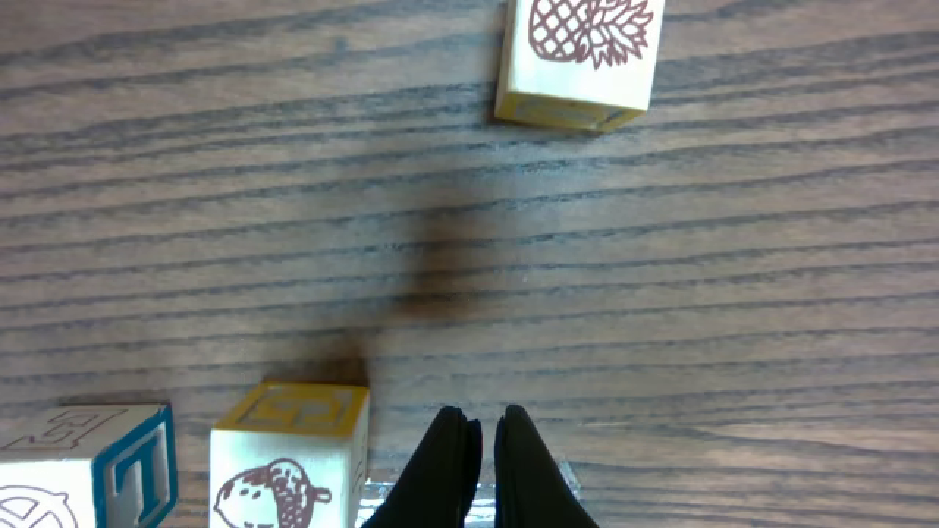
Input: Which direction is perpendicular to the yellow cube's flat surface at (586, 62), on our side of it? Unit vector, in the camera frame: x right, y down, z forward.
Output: x=0.05, y=0.17, z=-0.99
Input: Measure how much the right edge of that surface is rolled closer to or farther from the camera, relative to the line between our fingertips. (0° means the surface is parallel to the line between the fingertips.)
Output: farther by 3 deg
